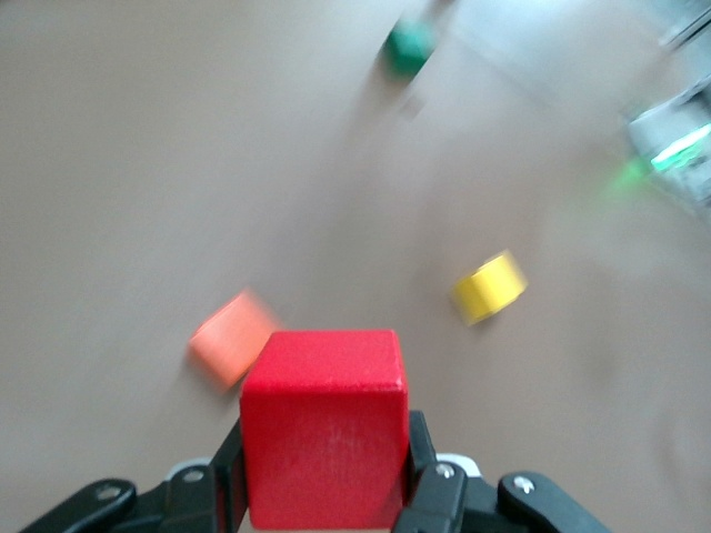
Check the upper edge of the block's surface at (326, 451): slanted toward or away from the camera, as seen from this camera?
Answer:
toward
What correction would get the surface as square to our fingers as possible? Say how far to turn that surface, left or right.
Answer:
turn it right by 1 degree
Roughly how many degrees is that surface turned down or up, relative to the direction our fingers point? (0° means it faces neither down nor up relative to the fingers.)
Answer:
down by 4 degrees
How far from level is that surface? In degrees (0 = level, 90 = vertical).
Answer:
42 degrees
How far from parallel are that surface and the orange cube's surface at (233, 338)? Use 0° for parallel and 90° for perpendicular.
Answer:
42 degrees
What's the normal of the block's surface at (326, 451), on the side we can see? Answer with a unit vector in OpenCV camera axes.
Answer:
x=-0.03, y=0.14, z=-0.99
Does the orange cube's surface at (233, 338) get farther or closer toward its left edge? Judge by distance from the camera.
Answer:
closer
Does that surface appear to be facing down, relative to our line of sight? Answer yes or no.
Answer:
no
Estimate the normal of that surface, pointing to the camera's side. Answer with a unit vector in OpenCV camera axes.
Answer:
x=0.41, y=-0.41, z=-0.82
